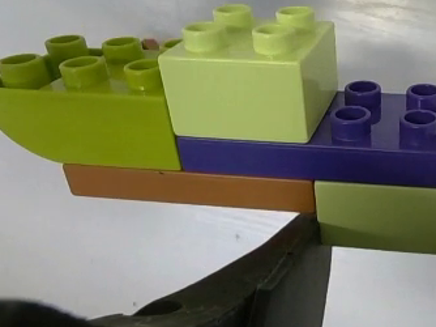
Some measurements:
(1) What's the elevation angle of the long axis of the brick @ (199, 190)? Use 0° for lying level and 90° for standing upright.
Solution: 1°
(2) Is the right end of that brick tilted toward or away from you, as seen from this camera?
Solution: Toward
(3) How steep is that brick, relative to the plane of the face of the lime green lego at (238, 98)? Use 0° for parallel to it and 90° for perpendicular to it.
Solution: 1°
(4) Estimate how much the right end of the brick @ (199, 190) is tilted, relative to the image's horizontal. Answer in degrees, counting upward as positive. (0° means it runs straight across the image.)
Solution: -4
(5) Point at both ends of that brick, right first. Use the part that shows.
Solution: (316, 198) and (62, 180)
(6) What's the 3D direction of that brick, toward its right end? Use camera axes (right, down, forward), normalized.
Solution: x=0.91, y=0.06, z=-0.42
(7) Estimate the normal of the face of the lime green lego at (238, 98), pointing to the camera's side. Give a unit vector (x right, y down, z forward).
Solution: x=-0.38, y=0.51, z=-0.77
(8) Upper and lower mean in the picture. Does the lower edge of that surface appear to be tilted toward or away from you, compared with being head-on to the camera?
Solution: Away
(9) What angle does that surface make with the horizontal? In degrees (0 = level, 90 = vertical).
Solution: 16°
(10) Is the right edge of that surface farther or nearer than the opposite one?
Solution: Nearer
